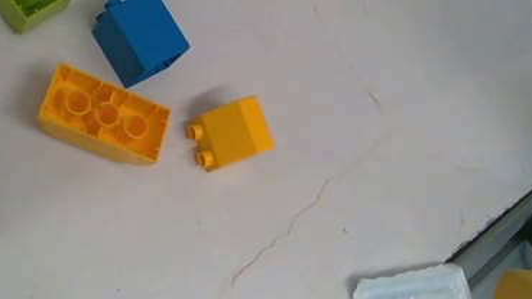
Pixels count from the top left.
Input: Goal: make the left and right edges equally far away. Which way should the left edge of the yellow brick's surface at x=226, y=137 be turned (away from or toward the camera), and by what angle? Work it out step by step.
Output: Normal (right, down, forward): (-0.31, 0.06, -0.95)
Result: turn it 22° toward the camera
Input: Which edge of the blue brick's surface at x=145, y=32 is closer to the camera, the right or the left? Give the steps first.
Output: Normal (right, down, forward): (0.55, -0.23, -0.80)
Result: the left edge
